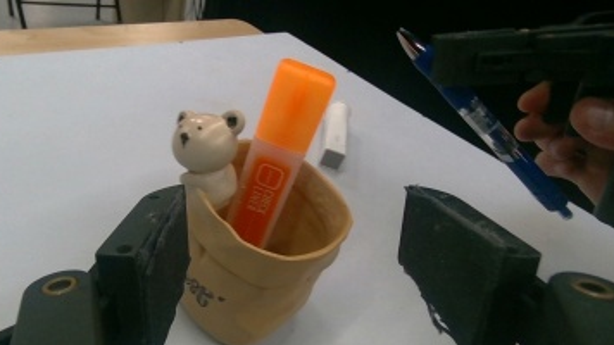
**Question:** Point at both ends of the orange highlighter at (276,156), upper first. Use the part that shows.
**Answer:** (310,66) and (244,241)

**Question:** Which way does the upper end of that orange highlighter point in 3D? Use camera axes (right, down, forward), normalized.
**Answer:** (0.36, -0.83, -0.42)

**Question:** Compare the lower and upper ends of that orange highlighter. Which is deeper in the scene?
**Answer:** lower

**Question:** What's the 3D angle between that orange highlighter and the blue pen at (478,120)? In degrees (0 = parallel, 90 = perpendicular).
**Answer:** 68 degrees

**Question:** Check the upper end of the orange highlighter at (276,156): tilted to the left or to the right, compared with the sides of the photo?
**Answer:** right

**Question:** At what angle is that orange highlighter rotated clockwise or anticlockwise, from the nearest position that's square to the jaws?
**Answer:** clockwise by 18 degrees

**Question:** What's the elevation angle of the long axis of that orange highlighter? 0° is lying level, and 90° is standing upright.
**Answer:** 81 degrees

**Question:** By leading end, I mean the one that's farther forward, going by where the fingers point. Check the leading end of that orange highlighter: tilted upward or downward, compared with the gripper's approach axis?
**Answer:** down

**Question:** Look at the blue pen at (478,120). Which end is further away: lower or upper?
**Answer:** lower

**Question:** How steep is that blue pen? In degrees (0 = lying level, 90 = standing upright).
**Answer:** 23 degrees

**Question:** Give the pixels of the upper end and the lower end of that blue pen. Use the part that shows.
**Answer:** (395,33) and (572,217)

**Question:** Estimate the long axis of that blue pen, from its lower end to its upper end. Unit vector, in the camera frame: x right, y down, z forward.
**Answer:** (-0.73, -0.64, -0.24)

